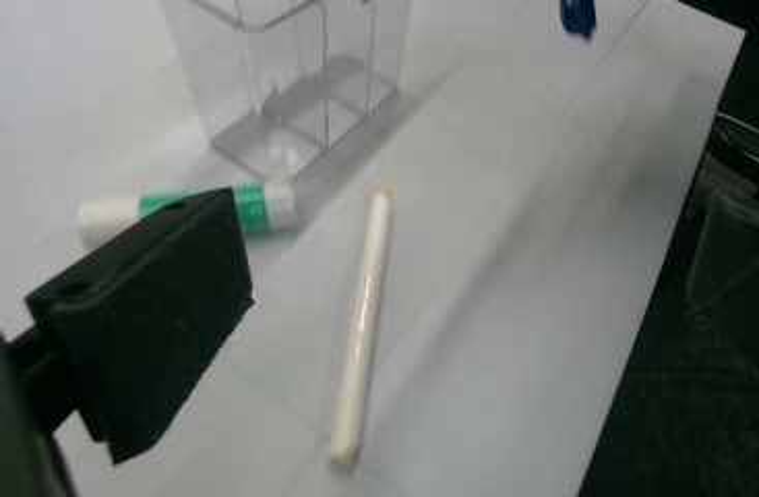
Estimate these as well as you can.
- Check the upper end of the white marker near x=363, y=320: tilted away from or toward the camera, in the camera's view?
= Away from the camera
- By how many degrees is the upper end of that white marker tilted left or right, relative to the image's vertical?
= Right by 9°
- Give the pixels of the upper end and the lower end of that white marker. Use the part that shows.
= x=384, y=189 and x=341, y=465
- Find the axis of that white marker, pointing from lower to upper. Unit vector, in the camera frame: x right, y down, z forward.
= x=0.12, y=-0.83, z=0.54
